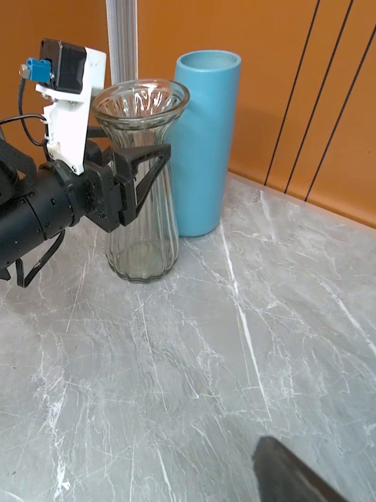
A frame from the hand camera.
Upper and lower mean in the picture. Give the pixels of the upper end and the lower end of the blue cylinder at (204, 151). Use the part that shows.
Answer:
(217, 49) and (193, 237)
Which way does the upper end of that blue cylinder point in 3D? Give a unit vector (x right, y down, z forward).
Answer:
[0.09, -0.76, -0.65]
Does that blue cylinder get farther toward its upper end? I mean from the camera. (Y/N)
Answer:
N
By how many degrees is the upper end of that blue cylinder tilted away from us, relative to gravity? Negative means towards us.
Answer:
3
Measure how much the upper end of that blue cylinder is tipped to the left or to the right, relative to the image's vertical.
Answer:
7 deg to the right.
